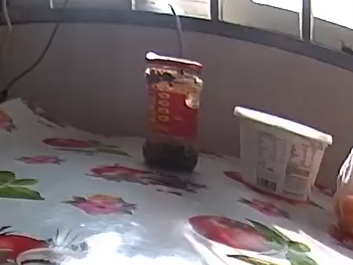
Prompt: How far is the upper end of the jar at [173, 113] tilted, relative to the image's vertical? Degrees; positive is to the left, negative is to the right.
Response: -3

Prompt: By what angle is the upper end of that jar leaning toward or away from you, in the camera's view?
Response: 5 degrees toward me

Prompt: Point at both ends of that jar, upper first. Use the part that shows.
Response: [175, 56] and [169, 170]

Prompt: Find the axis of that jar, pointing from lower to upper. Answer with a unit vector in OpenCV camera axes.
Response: x=0.13, y=-0.98, z=-0.13

